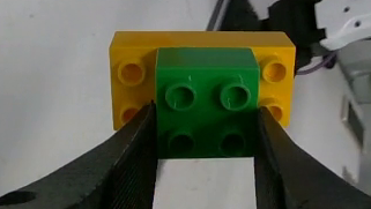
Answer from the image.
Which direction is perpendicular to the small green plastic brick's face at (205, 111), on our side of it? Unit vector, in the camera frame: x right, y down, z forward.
x=0.03, y=0.34, z=-0.94
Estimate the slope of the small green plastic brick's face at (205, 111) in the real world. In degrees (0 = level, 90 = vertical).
57°
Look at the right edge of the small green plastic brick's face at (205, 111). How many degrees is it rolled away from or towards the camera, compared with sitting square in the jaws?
away from the camera by 7°
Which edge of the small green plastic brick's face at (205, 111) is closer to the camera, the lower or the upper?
the upper edge
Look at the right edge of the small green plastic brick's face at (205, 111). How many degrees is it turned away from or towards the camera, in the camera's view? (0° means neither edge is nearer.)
away from the camera by 5°
